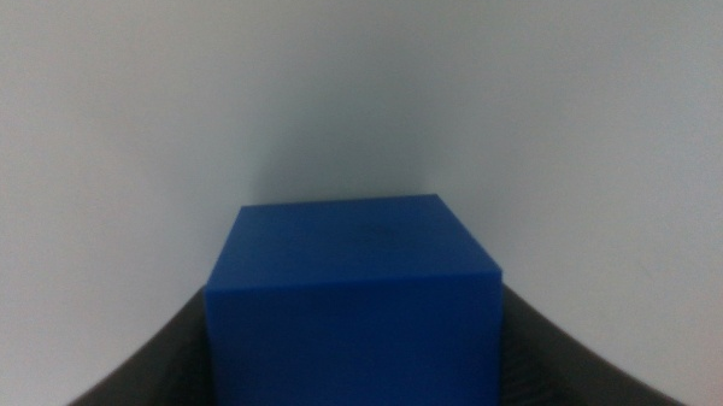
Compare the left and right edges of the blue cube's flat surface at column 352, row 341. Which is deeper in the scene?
The right edge.

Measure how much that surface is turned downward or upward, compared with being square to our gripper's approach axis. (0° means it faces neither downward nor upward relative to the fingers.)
13° upward.

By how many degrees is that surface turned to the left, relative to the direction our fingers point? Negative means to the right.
-7

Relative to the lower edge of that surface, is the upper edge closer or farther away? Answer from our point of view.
Closer.

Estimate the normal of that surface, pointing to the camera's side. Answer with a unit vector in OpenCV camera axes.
[0.15, 0.16, -0.97]

